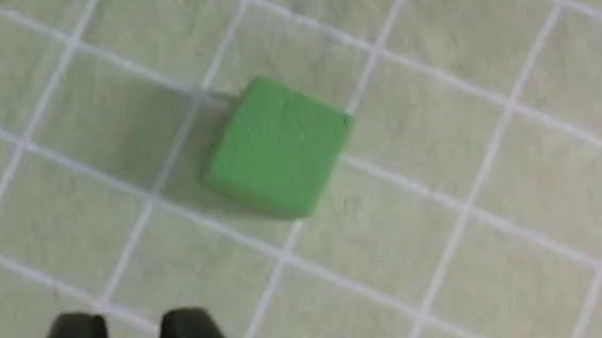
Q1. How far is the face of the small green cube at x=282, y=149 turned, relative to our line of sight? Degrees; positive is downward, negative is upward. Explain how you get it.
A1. Normal (right, down, forward): x=0.19, y=-0.13, z=-0.97
Result: -9

